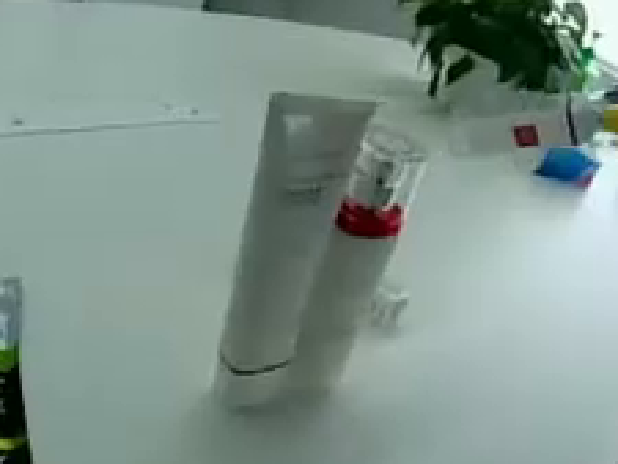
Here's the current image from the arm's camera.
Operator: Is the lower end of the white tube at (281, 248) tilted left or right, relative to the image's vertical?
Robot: Left
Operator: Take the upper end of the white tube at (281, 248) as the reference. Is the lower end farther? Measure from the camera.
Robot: Yes
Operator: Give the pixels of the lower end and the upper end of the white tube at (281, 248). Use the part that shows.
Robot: (241, 410) and (328, 89)
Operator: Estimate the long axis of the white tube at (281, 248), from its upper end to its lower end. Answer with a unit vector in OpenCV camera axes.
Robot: x=-0.26, y=0.86, z=0.45
